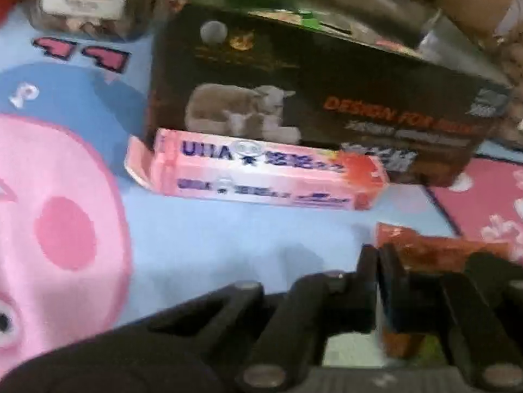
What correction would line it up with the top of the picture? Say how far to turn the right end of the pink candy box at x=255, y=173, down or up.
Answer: Turn it up by 7 degrees
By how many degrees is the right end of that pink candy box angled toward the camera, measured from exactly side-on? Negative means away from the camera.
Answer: -15
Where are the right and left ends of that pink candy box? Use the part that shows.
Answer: x=388, y=188 and x=125, y=156
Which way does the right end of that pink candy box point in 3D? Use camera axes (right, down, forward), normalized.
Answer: [0.96, 0.09, 0.25]
